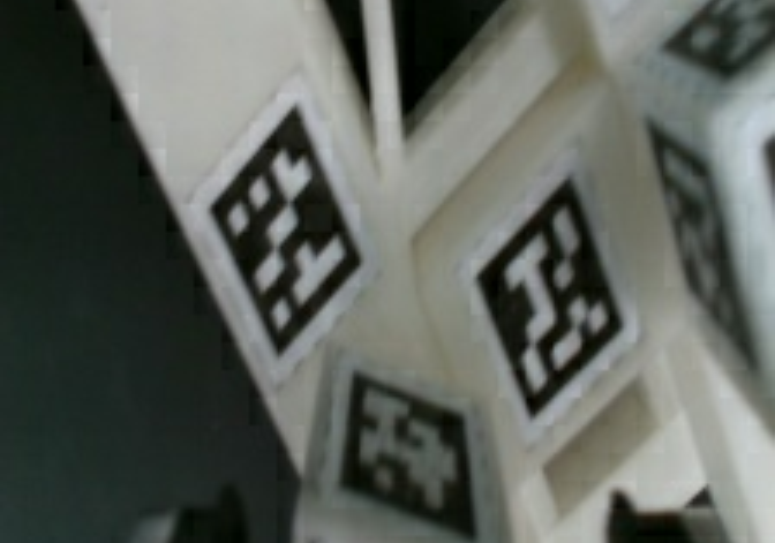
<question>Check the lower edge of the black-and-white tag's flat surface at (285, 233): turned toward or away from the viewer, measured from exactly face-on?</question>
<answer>away</answer>
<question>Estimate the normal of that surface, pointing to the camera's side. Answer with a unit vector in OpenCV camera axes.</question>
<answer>x=-0.01, y=0.34, z=-0.94</answer>
